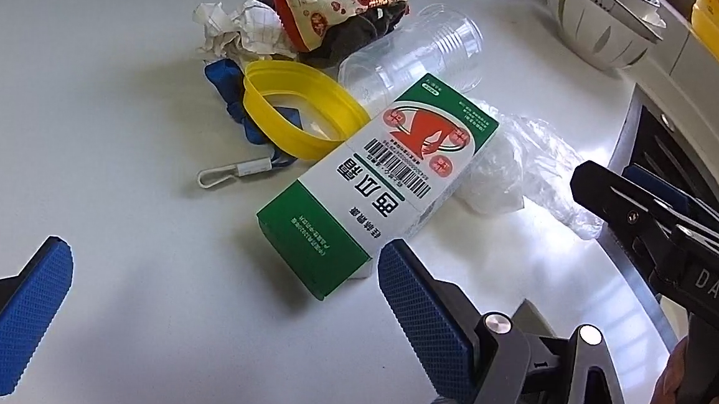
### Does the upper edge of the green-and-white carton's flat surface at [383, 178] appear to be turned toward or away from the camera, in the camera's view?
away

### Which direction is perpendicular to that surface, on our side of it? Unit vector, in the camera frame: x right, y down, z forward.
x=0.06, y=-0.39, z=-0.92

